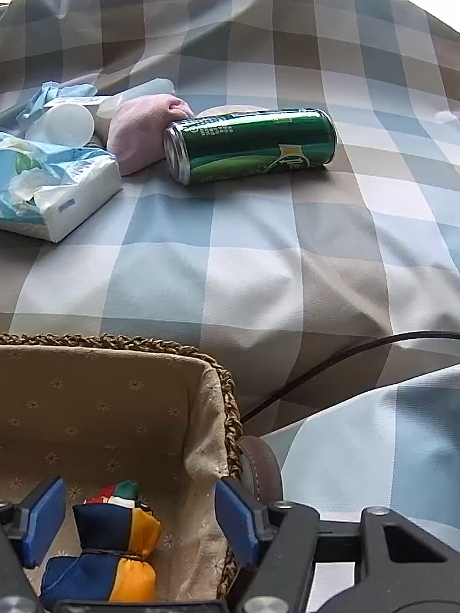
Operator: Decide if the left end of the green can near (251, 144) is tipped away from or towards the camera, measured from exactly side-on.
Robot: towards
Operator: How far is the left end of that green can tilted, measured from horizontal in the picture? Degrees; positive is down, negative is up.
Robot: 6
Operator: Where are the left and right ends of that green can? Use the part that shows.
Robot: (164, 156) and (338, 138)
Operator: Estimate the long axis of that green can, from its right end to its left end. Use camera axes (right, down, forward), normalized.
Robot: x=-0.94, y=0.22, z=-0.27
